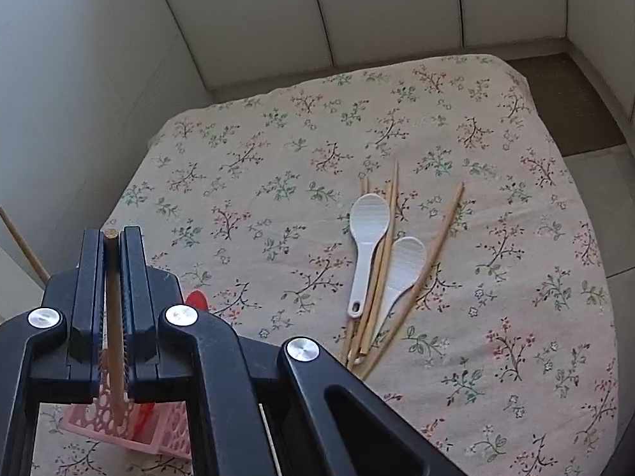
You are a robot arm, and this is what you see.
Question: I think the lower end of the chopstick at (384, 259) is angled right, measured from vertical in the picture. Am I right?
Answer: No.

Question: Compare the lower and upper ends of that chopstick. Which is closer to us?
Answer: Lower.

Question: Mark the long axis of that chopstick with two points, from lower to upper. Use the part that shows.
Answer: (361, 355) and (395, 161)

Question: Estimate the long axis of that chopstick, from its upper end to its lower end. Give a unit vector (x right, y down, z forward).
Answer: (-0.22, 0.78, -0.58)

